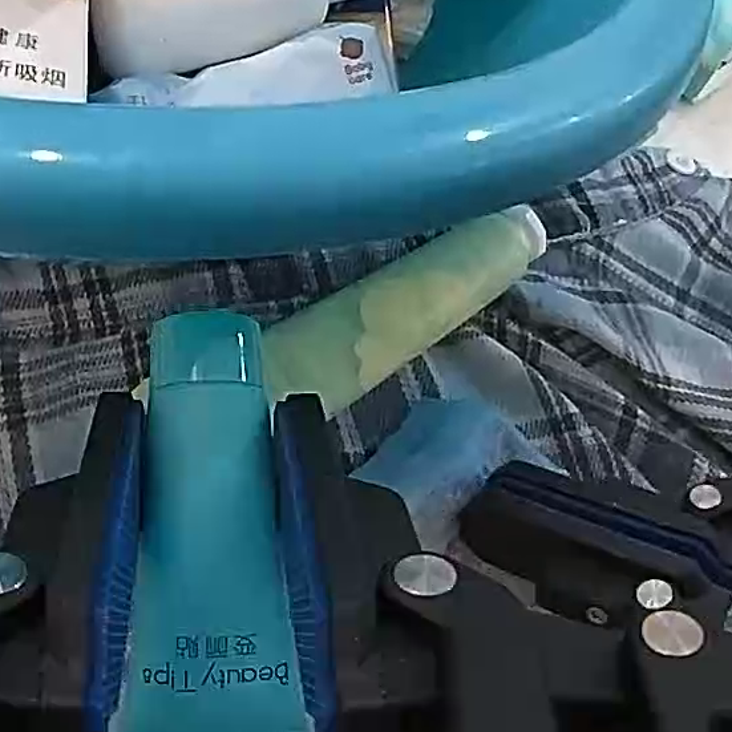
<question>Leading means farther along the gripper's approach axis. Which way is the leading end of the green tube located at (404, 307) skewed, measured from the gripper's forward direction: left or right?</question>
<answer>Right.</answer>
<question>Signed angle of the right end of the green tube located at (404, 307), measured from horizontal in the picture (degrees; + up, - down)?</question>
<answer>32</answer>
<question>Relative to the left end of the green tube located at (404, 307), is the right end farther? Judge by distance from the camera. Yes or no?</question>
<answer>Yes.</answer>
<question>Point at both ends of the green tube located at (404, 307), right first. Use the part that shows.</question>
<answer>(540, 219) and (266, 391)</answer>
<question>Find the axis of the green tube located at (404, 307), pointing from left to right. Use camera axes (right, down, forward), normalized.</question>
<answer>(0.77, -0.48, 0.43)</answer>
